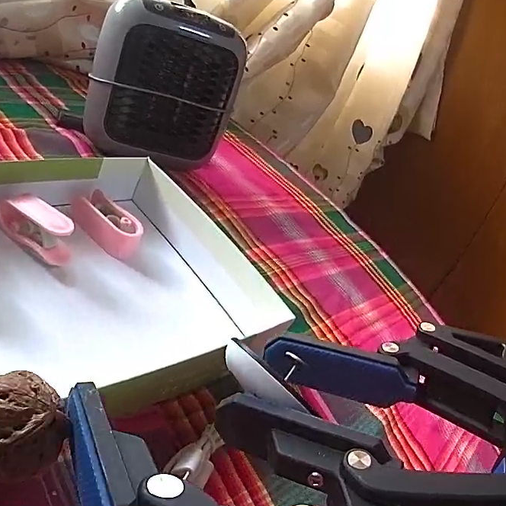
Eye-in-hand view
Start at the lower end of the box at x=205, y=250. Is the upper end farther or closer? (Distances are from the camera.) Farther.
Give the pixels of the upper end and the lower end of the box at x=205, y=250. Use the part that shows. x=131, y=169 and x=274, y=335
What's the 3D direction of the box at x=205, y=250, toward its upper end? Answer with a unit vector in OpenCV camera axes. (-0.63, -0.67, 0.38)
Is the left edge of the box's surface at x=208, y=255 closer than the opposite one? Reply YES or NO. NO
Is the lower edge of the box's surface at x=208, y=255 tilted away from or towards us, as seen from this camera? Away from us.
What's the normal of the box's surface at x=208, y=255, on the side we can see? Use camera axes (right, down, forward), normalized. (-0.61, 0.12, -0.78)
